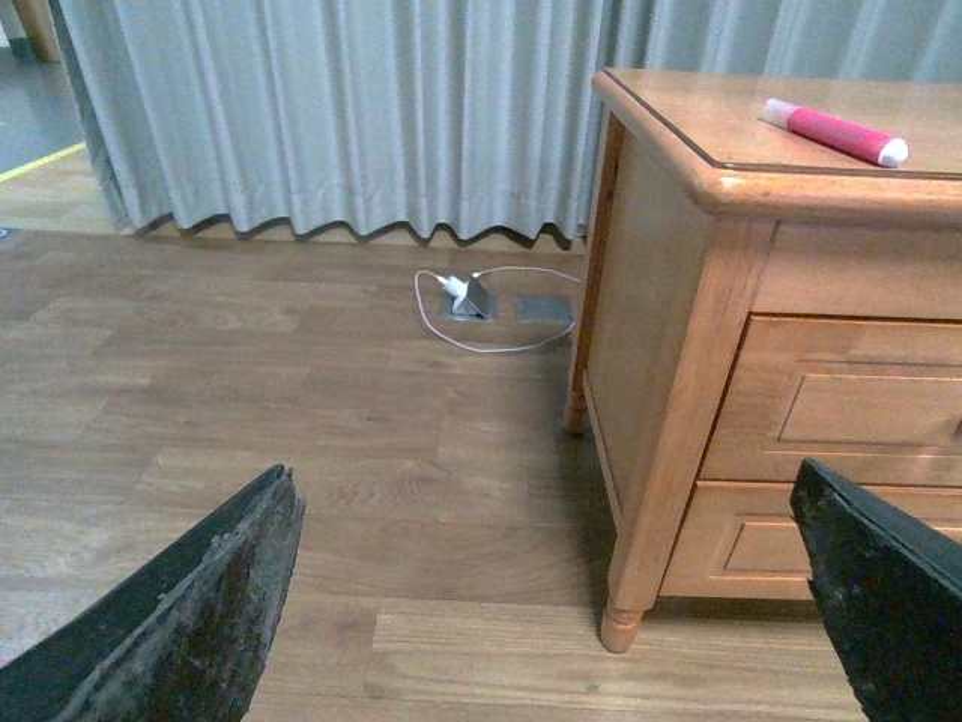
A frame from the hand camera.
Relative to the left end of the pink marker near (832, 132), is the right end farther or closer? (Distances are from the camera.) Closer.
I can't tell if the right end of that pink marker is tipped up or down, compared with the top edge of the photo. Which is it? Down.
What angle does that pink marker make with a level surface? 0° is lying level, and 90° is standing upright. 1 deg.
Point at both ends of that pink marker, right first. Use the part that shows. (906, 158) and (764, 108)
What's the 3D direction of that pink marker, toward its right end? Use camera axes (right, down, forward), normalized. x=0.14, y=0.54, z=-0.83
